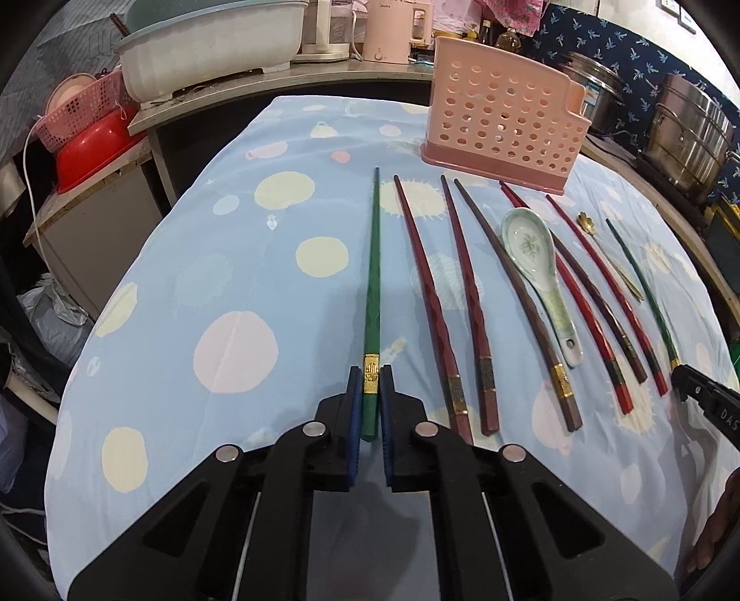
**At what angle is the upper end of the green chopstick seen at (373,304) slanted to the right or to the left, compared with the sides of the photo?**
right by 2 degrees

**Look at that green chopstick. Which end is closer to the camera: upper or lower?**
lower

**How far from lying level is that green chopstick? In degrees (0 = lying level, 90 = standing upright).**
2 degrees

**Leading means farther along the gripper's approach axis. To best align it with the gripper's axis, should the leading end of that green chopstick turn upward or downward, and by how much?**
turn it down by 34 degrees

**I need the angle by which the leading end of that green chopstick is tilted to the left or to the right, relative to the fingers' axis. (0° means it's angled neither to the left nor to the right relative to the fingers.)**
right by 2 degrees

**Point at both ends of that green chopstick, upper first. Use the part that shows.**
(377,167) and (368,441)

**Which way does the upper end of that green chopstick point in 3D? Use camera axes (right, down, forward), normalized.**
x=0.03, y=-0.76, z=0.65

